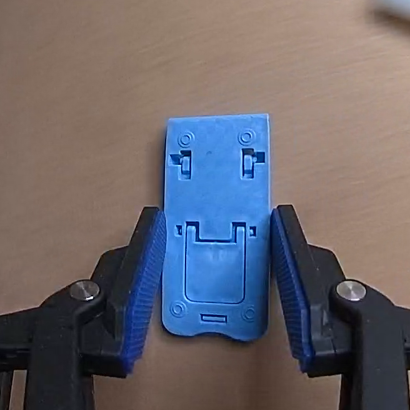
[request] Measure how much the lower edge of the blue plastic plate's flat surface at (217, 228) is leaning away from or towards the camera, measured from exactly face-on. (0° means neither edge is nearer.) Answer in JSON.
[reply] {"direction": "none", "degrees": 0}
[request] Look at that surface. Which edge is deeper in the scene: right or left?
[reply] Left.
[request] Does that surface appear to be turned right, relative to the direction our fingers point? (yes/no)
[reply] No.
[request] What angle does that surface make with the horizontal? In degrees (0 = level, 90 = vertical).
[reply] 4 deg.
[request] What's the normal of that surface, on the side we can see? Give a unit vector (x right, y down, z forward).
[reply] (-0.20, -0.07, -0.98)
